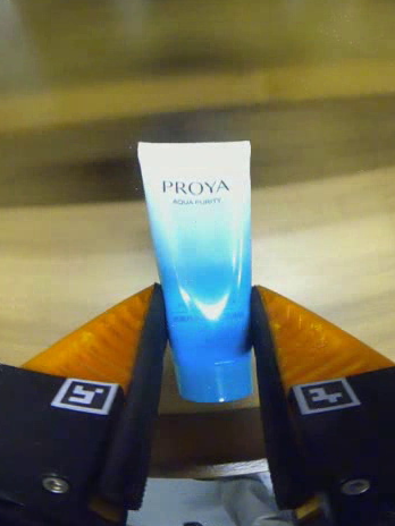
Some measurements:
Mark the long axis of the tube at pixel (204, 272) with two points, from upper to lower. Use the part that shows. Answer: (195, 138) and (215, 403)
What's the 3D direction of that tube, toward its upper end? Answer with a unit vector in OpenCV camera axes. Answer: (-0.06, -0.93, -0.36)
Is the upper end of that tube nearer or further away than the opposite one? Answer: Nearer.
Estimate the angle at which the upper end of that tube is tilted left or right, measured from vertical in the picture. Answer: Left by 4°.
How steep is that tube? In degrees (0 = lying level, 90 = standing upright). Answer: 31°.
